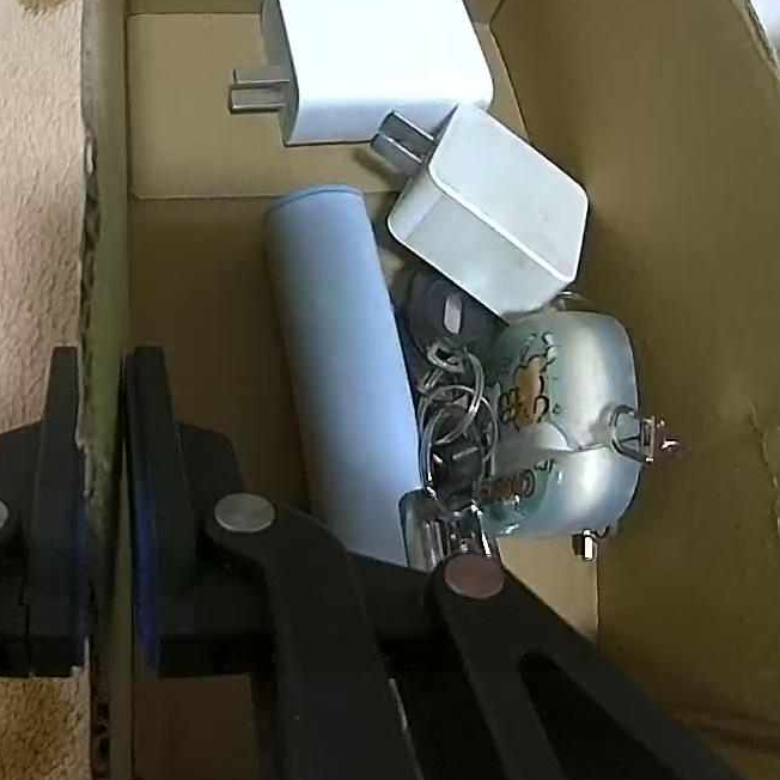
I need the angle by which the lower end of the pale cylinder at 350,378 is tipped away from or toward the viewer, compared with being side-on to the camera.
Toward by 12 deg

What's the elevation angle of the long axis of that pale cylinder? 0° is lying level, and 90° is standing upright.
1 deg

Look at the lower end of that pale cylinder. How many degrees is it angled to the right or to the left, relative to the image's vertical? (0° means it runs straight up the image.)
Right by 9 deg

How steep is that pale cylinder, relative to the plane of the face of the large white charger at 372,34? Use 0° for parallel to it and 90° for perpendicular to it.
2 deg

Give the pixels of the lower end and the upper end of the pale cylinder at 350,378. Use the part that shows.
377,569 and 313,187

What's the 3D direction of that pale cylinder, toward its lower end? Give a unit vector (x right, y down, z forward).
(0.19, 0.97, -0.16)

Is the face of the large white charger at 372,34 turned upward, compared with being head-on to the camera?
Yes

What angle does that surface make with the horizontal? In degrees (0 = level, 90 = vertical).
4 deg

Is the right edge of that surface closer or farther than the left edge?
Farther

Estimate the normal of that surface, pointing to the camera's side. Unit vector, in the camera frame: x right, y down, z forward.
(0.29, -0.17, -0.94)

